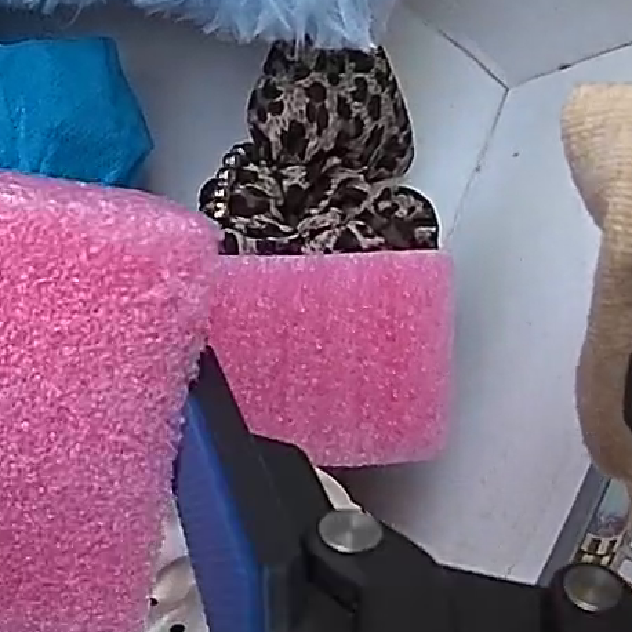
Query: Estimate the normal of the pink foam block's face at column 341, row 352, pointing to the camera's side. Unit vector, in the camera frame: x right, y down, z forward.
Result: [0.29, 0.09, -0.95]
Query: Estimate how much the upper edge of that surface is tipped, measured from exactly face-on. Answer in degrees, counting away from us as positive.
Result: -8
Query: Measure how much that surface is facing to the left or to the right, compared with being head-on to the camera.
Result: Right by 19 deg.
